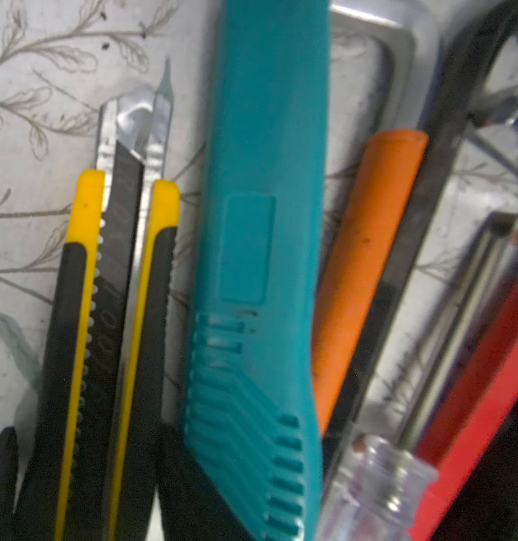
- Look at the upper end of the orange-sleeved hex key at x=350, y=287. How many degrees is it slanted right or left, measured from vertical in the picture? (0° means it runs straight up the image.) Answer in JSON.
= {"direction": "right", "degrees": 16}
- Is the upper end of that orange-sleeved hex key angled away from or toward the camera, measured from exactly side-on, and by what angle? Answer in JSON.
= {"direction": "away", "degrees": 3}
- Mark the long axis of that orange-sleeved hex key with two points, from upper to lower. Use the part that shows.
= x=394, y=129 and x=310, y=428
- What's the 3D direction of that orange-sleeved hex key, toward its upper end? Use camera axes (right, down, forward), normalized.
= x=0.23, y=-0.97, z=0.04
